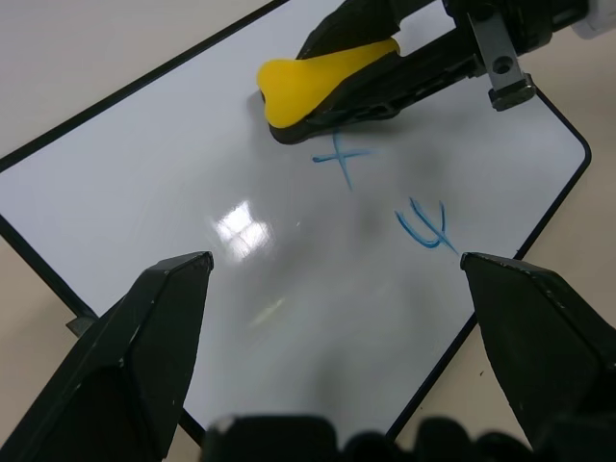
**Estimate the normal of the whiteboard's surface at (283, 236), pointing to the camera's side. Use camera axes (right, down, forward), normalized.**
x=0.27, y=-0.26, z=-0.93

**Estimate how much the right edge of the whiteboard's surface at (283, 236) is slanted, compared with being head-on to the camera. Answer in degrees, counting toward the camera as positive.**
-13

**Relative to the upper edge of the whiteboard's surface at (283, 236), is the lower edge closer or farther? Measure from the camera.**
closer

